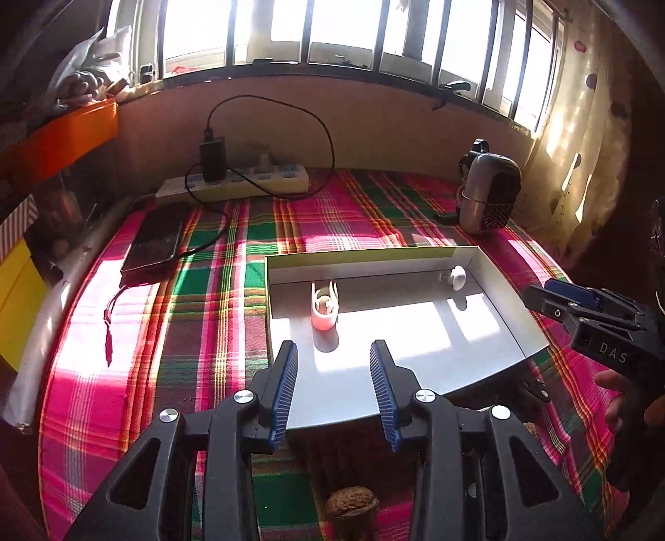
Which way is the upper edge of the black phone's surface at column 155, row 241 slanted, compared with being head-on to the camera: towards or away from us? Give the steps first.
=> Normal (right, down, forward): (0.07, -0.76, -0.65)
Result: Away
